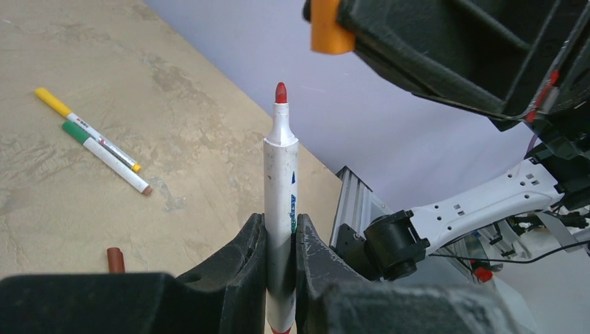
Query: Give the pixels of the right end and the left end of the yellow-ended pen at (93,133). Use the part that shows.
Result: (139,169) and (36,89)
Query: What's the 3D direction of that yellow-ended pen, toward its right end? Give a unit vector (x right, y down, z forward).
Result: x=0.74, y=0.65, z=0.17
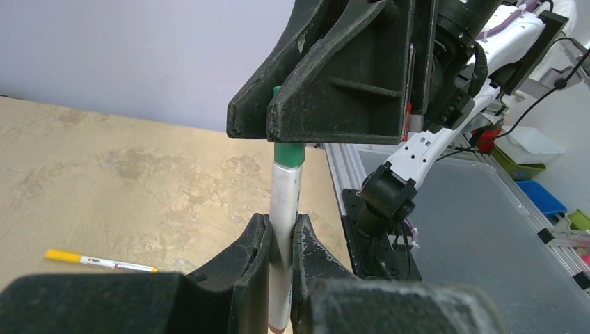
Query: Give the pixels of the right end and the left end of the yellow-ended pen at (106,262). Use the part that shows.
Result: (158,270) and (45,254)
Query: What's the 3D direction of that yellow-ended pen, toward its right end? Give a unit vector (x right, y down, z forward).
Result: x=0.96, y=0.21, z=0.16
